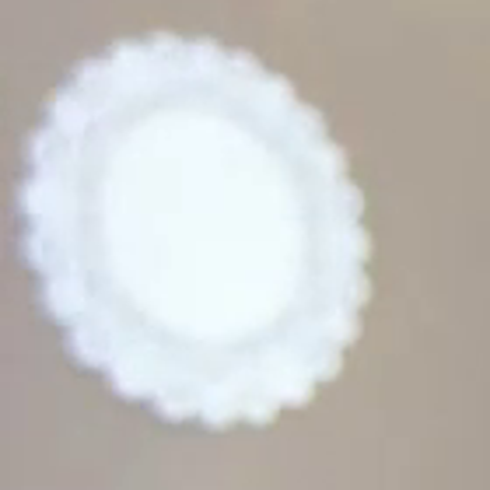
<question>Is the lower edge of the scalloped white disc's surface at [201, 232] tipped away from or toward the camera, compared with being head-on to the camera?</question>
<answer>Toward.</answer>
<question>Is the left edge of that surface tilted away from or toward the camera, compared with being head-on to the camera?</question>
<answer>Toward.</answer>
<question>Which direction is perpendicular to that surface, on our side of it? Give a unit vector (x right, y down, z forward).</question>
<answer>[0.44, -0.39, -0.81]</answer>
